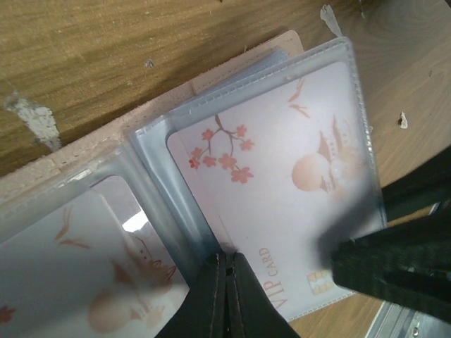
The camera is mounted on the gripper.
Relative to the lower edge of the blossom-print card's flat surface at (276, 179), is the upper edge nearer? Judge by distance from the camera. yes
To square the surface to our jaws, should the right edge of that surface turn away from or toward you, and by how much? turn it 13 deg toward me
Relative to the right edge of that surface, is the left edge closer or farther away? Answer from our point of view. closer
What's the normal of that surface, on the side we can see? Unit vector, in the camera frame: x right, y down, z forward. [0.23, 0.28, -0.93]
